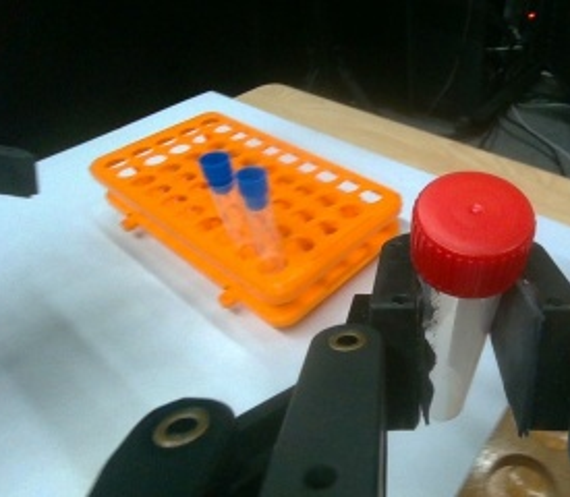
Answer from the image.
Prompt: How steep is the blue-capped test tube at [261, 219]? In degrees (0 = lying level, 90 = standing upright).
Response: 87°

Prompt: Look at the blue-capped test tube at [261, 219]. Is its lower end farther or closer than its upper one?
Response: farther

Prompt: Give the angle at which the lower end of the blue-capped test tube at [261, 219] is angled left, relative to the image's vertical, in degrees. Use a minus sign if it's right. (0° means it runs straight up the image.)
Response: -15

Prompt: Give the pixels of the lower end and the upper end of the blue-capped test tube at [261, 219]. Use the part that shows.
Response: [275, 271] and [247, 166]

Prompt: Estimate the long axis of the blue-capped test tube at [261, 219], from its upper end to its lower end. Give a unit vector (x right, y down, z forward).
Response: x=0.16, y=0.72, z=0.67

